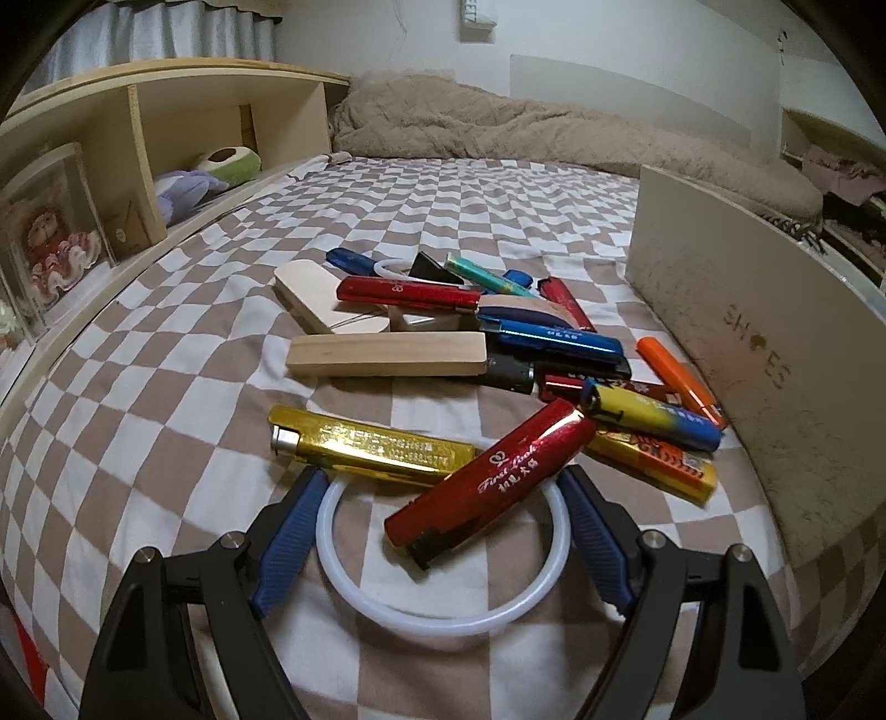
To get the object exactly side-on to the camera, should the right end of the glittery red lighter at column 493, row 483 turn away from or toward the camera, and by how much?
turn it toward the camera by 10°
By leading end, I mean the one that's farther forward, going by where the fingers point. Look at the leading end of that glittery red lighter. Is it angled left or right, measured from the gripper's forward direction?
right
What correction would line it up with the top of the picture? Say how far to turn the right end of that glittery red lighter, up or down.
turn it down by 36°
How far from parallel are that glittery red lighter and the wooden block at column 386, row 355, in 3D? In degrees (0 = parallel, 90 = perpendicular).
35°
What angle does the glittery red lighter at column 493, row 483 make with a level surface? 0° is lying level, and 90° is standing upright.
16°
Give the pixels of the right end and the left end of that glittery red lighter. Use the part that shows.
column 587, row 409 and column 395, row 549
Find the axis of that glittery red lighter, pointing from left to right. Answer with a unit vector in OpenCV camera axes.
[0.82, -0.52, 0.24]
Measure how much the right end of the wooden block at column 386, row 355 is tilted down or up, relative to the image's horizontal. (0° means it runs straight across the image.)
up by 1°
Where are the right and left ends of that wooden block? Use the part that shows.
column 486, row 355 and column 286, row 357
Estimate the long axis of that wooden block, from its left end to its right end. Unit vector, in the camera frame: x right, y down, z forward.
[1.00, 0.00, -0.01]
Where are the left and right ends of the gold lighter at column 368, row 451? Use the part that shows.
column 266, row 426 and column 472, row 470
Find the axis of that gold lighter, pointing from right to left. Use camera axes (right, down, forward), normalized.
[-0.97, -0.22, -0.12]
